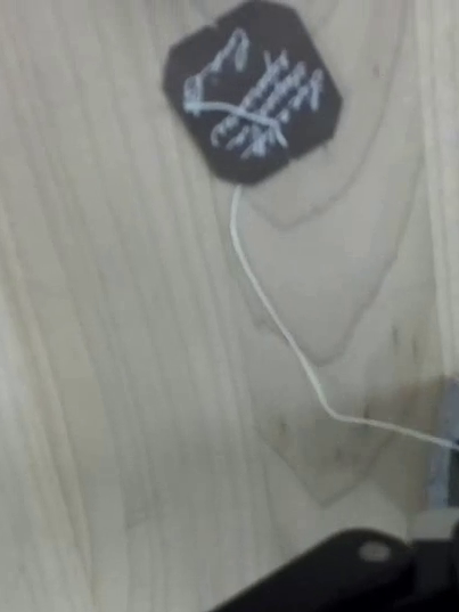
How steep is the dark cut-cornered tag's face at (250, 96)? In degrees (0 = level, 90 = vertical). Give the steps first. Normal (right, down, forward): x=0.04, y=0.21, z=-0.98
Up: x=0.06, y=0.24, z=-0.97
Result: 2°.
